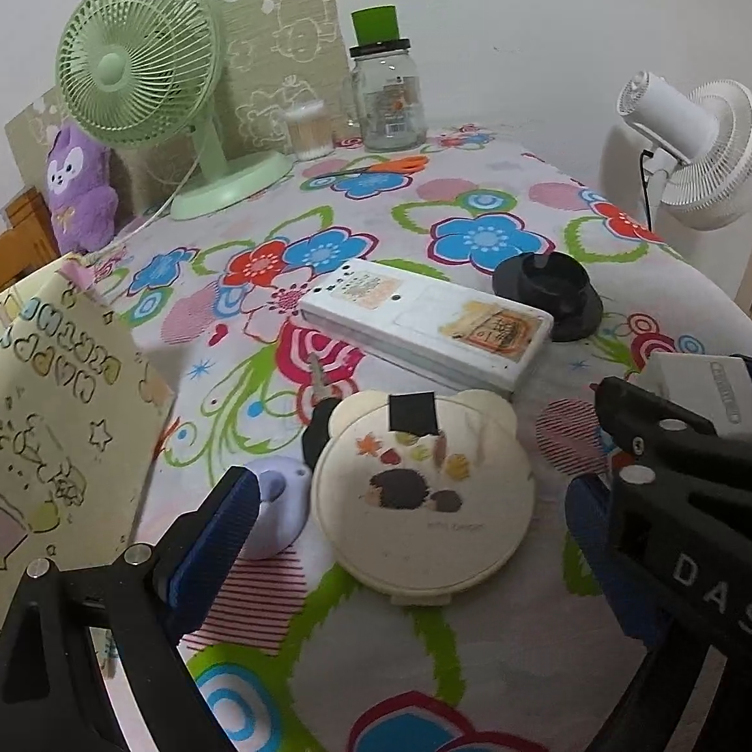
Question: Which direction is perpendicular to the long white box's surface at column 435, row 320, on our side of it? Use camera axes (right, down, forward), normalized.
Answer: [-0.22, -0.66, -0.72]

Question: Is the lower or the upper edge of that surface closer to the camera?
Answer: lower

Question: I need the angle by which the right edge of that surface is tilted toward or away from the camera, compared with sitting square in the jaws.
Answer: 10 degrees toward

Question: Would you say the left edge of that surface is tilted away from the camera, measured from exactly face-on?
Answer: yes

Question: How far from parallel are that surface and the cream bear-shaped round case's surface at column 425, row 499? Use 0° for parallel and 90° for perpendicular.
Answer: 7 degrees

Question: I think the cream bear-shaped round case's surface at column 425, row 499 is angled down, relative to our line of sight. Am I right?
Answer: no

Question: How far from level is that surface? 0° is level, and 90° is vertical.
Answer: 6 degrees

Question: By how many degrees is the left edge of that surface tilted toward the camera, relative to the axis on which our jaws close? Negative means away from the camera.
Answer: -4

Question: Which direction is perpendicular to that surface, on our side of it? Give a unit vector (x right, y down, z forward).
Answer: [-0.12, -0.63, -0.77]

